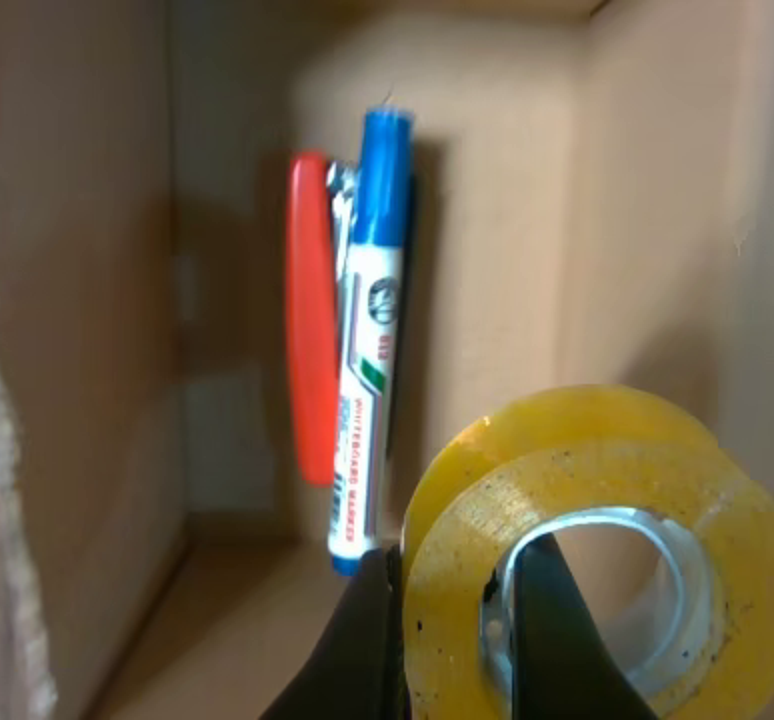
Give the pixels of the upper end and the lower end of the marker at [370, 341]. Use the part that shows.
[390, 106] and [351, 575]

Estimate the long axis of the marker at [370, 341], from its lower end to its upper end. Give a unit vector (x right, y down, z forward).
(0.09, -0.98, -0.17)

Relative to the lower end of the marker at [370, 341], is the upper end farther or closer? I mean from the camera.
Closer

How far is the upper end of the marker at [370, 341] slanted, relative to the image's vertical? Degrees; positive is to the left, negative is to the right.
-5

